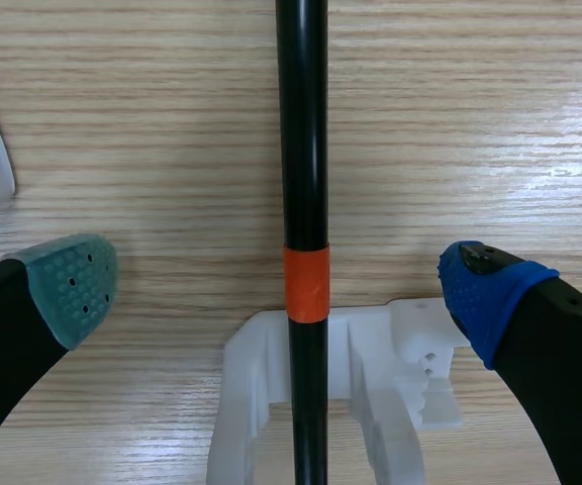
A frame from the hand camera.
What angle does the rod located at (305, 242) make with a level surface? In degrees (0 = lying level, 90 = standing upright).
6°

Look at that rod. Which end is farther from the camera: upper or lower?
lower

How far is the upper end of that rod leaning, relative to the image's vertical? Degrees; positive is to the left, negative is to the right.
1

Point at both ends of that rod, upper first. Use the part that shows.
(300, 0) and (311, 484)

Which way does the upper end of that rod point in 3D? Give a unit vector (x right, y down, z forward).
(-0.03, -0.93, -0.36)

